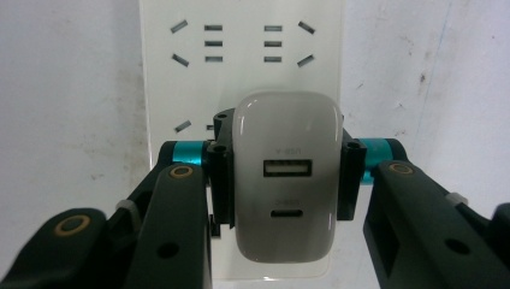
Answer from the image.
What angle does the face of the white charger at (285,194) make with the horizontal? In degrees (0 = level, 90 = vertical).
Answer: 3 deg
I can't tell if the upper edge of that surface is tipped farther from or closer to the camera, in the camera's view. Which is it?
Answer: closer
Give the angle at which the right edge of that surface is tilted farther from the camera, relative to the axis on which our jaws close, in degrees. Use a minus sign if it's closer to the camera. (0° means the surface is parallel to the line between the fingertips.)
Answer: -1
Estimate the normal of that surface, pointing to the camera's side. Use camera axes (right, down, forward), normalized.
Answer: (-0.02, 0.17, -0.99)
